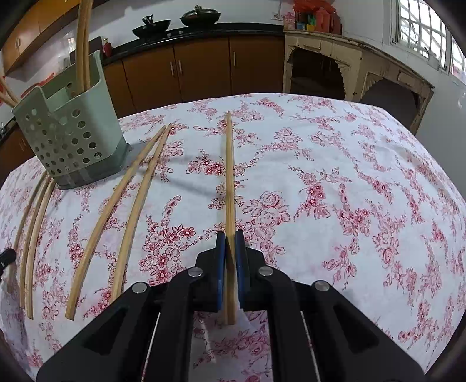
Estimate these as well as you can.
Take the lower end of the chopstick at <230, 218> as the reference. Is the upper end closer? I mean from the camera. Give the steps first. Ends: upper <229, 111>; lower <231, 324>
Axis, lower to upper (right, down, forward): x=-0.02, y=-0.75, z=0.66
Result: no
